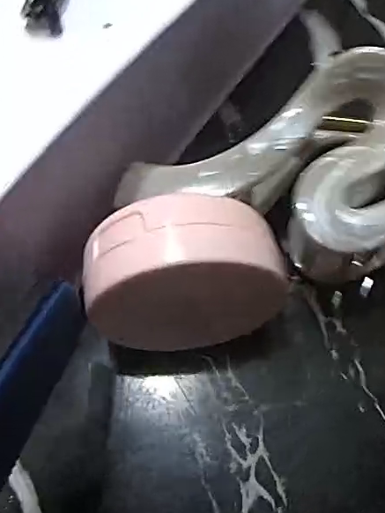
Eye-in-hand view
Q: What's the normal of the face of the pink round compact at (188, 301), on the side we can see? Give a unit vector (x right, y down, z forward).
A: x=0.15, y=0.83, z=-0.54
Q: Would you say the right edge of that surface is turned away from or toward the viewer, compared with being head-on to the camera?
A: Away.
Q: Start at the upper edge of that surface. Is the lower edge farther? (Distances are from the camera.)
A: Yes.
